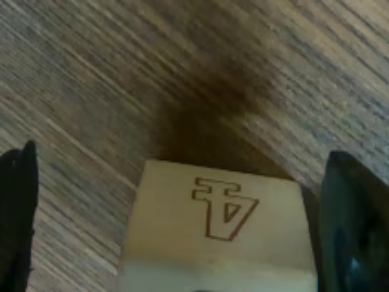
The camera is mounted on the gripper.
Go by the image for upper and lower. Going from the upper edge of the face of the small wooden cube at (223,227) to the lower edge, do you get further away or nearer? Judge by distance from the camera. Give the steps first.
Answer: Normal (right, down, forward): (0.12, -0.90, -0.41)
Result: nearer
